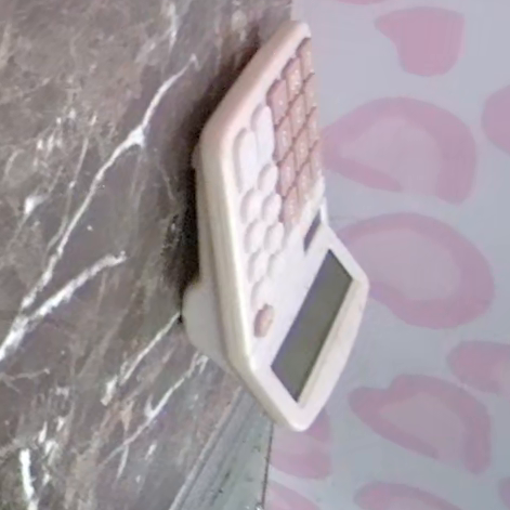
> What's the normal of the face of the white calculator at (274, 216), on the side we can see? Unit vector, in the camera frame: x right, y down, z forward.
[0.96, 0.10, -0.27]
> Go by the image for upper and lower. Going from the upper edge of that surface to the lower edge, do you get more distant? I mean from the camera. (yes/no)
Yes
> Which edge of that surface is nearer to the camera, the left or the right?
Left
